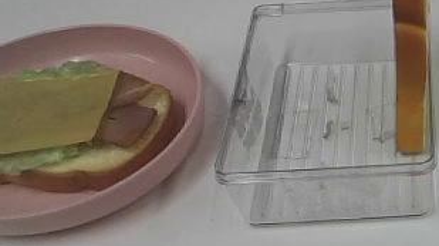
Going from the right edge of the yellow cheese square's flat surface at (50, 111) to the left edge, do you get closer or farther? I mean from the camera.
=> farther
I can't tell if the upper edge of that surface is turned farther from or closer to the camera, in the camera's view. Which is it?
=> farther
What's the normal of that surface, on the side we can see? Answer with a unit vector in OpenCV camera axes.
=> (-0.28, -0.75, -0.60)
